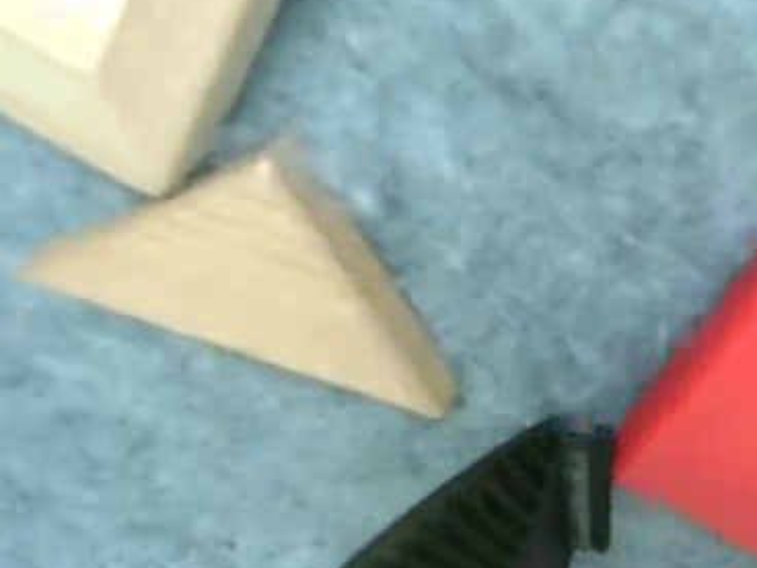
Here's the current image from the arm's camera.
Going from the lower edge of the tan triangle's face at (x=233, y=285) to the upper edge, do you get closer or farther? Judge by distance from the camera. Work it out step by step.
Normal (right, down, forward): x=-0.33, y=0.53, z=-0.78
Result: Closer
